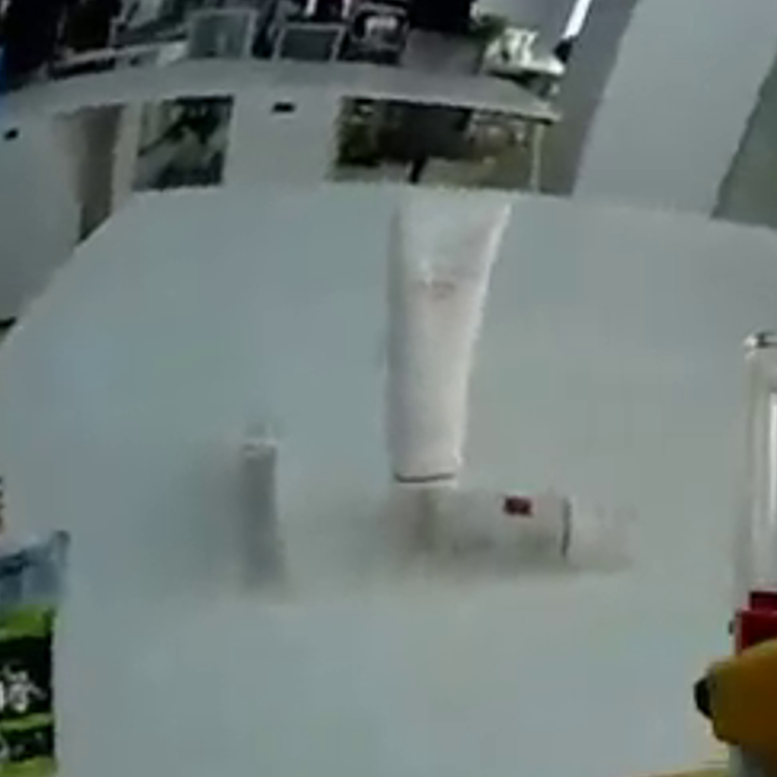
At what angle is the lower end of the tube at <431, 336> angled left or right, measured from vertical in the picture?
Left by 5 deg

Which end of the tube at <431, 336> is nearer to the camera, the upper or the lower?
Upper

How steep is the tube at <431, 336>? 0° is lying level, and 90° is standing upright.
88 deg

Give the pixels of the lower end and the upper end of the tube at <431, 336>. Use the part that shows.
<424, 481> and <451, 193>

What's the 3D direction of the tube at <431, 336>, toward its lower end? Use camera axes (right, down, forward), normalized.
(-0.01, 0.88, 0.47)

